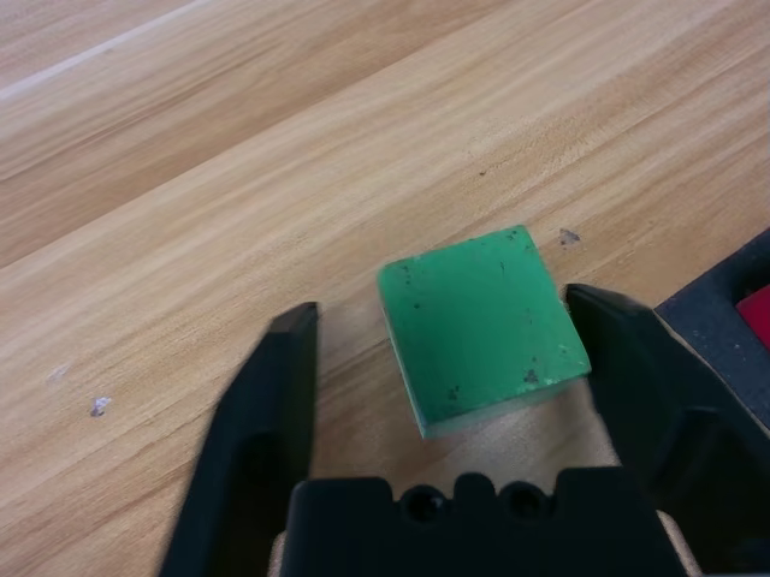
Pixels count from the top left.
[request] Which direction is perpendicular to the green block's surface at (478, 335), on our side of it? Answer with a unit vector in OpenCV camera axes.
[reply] [-0.07, -0.36, -0.93]
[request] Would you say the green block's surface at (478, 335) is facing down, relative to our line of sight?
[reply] No.
